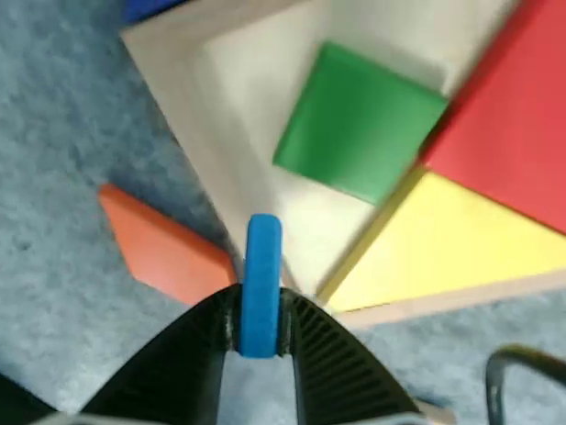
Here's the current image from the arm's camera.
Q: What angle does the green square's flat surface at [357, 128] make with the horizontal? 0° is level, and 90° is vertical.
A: 4 degrees.
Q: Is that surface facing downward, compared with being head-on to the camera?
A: Yes.
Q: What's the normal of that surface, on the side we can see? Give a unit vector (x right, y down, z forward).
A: (-0.09, 0.50, -0.86)
